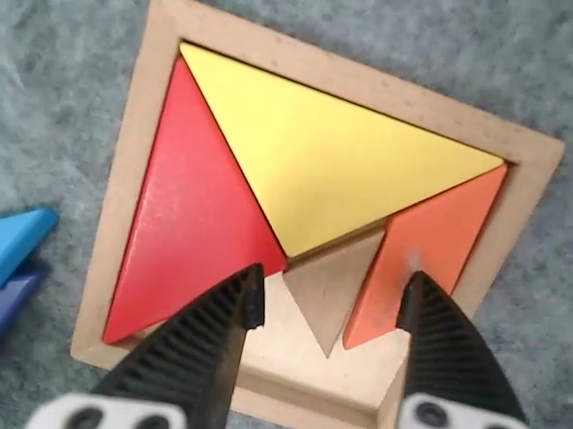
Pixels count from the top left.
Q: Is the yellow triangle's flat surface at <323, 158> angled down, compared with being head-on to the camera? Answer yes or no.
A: yes
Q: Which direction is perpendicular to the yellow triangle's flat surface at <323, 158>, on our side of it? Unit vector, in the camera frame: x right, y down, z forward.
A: (-0.06, 0.29, -0.95)
